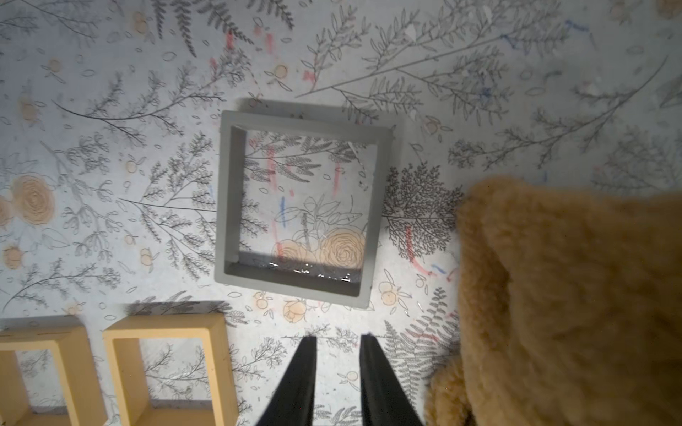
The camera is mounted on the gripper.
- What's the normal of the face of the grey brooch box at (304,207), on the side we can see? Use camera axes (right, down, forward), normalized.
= [-0.10, 0.14, -0.99]
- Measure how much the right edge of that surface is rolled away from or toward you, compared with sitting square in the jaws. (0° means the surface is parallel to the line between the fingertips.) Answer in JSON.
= {"direction": "toward", "degrees": 6}
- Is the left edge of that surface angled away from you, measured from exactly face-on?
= yes
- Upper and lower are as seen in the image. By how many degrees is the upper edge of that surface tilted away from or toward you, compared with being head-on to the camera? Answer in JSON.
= {"direction": "toward", "degrees": 7}
